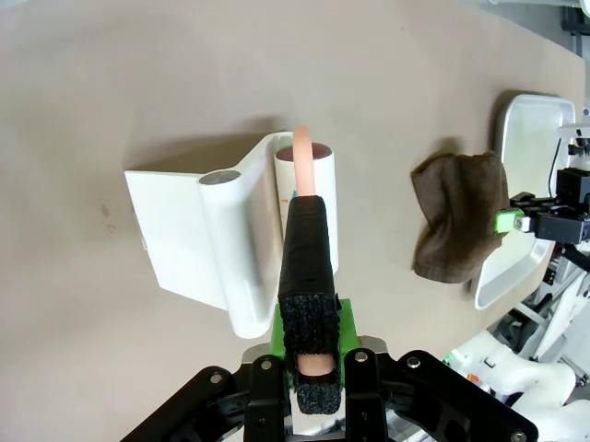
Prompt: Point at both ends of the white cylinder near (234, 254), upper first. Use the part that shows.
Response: (218, 171) and (253, 337)

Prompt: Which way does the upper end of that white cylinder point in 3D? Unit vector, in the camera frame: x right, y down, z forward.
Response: [-0.09, -0.90, -0.44]

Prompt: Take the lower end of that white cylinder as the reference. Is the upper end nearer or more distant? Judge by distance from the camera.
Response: nearer

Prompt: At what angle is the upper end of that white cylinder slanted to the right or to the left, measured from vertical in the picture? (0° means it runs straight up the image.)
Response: 12 degrees to the left

